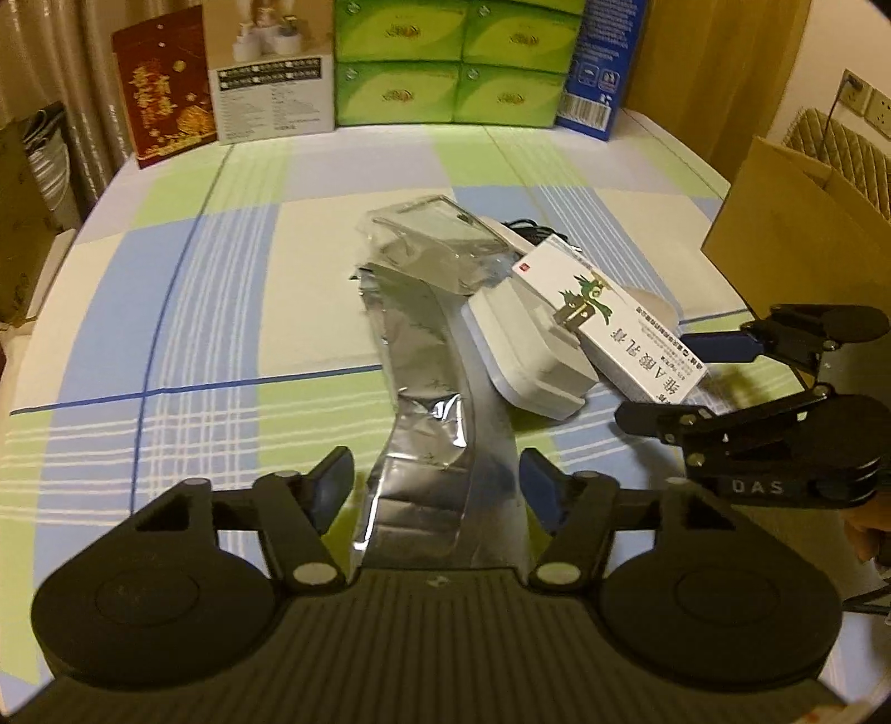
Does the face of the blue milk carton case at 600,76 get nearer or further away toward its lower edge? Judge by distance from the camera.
Further away.
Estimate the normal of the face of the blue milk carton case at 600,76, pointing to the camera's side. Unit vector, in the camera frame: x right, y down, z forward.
x=-0.36, y=0.73, z=-0.58
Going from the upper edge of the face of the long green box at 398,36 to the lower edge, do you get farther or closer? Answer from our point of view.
Farther.
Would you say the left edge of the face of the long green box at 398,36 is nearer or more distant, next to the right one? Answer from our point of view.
Nearer.
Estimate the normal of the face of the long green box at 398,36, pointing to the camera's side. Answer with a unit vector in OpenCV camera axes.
x=0.23, y=0.83, z=-0.51
